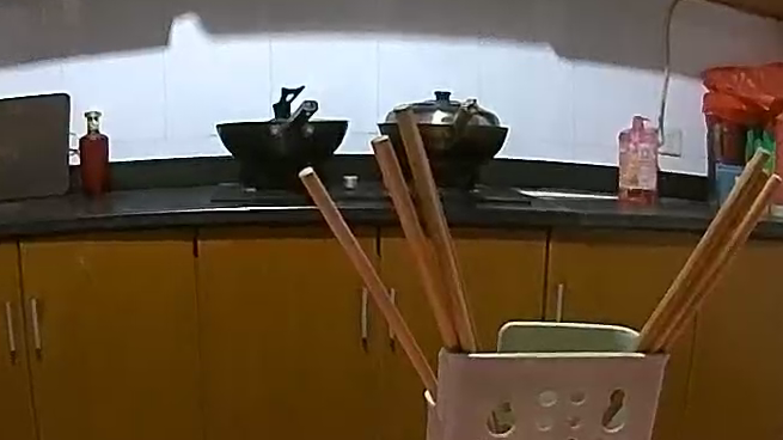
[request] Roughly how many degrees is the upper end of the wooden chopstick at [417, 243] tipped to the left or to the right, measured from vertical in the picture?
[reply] 20 degrees left
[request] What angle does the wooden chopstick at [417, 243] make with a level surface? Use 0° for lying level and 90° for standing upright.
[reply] 66 degrees
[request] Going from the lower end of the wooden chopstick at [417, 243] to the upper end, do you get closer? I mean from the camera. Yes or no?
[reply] yes
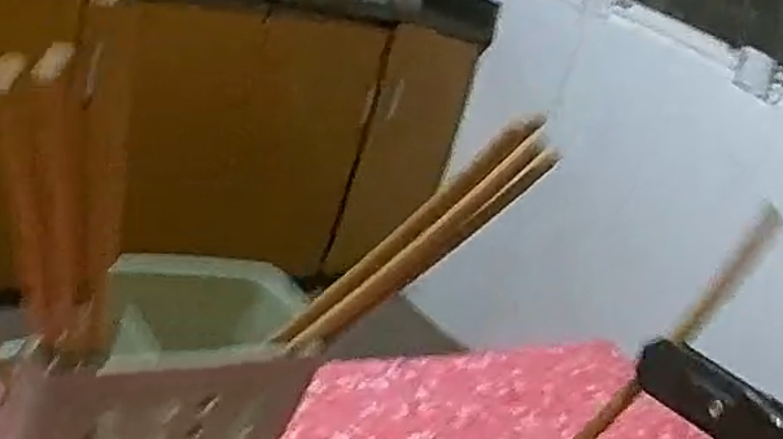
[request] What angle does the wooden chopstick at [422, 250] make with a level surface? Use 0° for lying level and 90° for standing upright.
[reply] 63 degrees
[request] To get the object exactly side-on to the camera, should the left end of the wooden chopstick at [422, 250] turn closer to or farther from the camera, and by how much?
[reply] turn it 14 degrees closer to the camera
